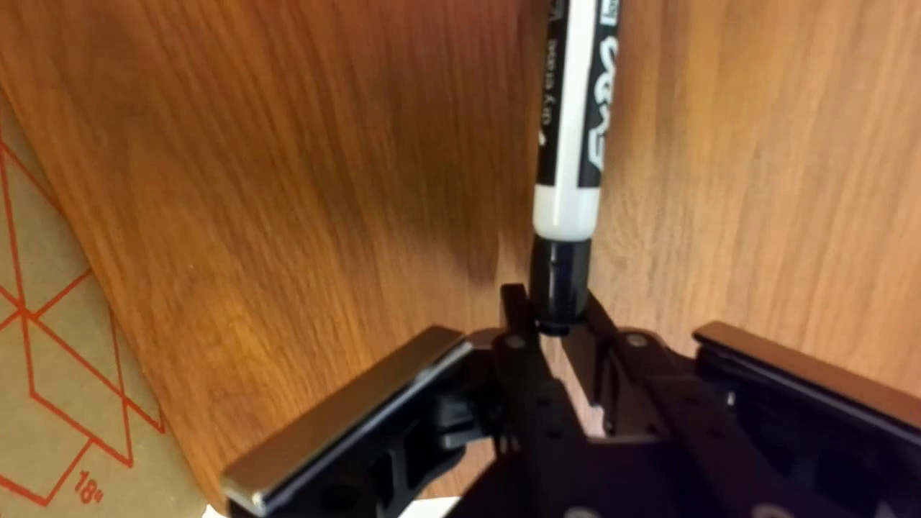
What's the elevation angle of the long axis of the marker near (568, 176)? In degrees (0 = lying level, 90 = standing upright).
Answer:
3 degrees
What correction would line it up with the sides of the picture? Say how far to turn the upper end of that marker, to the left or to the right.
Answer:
turn it left by 6 degrees
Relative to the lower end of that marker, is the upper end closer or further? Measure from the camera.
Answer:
closer
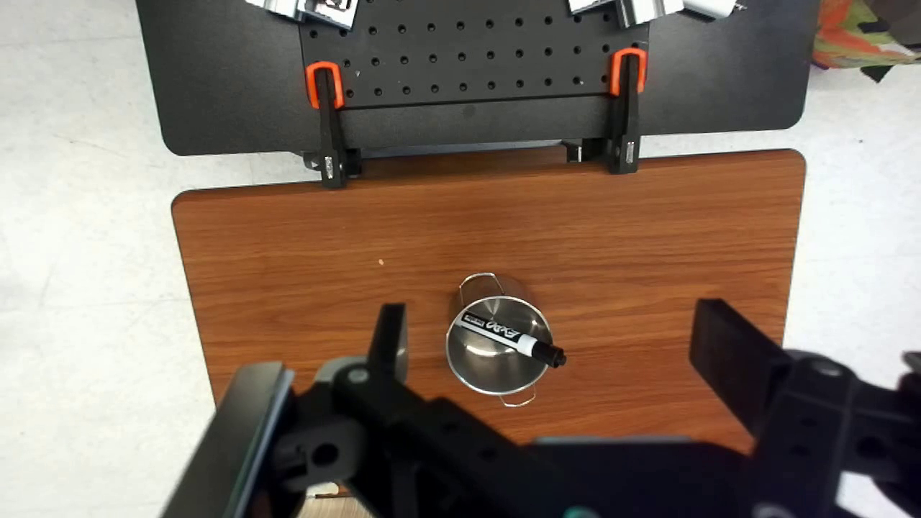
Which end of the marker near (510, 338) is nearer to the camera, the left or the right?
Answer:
right
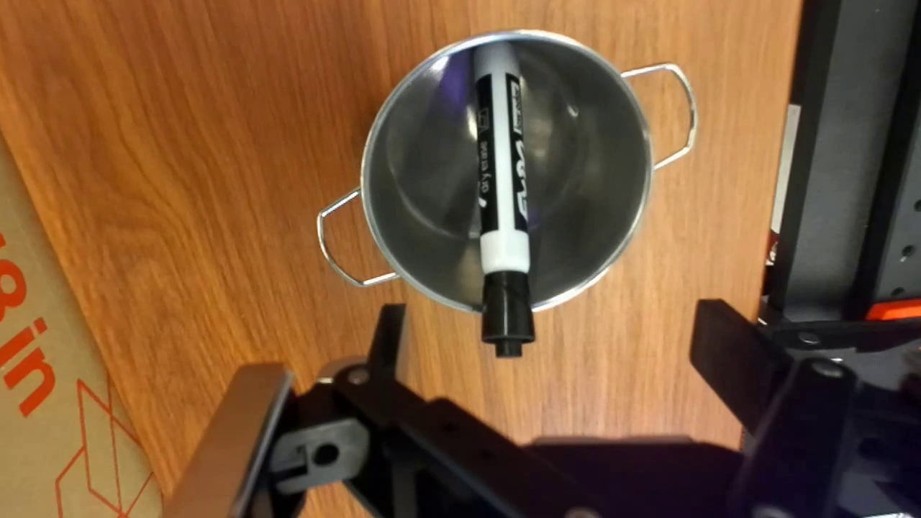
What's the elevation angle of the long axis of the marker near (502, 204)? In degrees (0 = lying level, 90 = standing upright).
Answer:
40 degrees
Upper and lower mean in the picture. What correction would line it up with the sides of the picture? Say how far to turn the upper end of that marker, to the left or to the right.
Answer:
turn it right by 3 degrees
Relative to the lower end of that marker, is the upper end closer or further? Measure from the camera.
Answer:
further
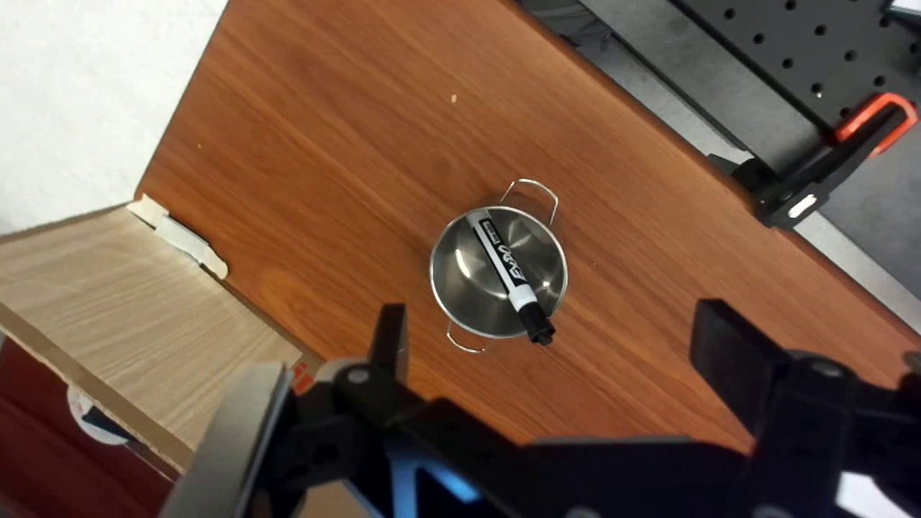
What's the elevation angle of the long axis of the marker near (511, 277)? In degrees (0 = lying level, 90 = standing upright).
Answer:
39 degrees
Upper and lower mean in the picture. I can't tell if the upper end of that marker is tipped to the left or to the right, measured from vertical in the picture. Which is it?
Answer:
left
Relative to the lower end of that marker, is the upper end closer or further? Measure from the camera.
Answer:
further
